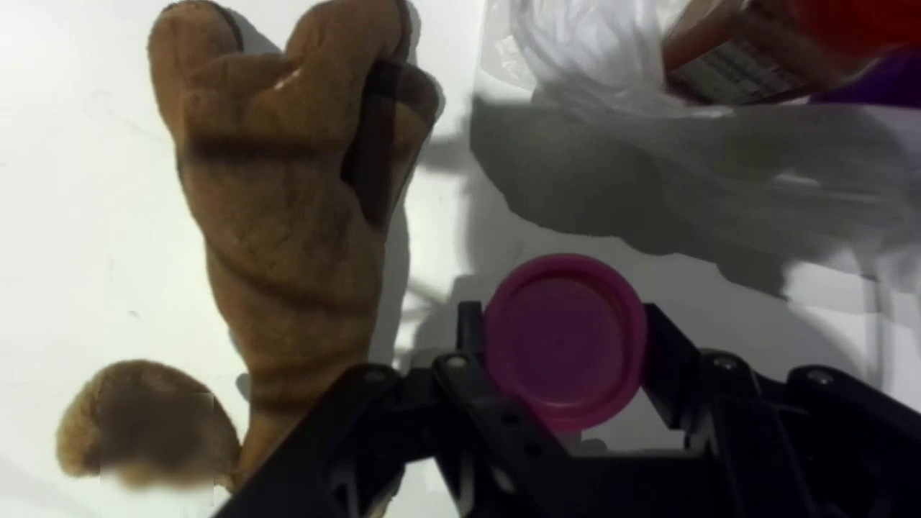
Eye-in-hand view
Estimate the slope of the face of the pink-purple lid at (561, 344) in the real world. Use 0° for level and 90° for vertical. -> 24°.
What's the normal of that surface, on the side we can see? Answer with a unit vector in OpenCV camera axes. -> [-0.18, -0.27, -0.95]
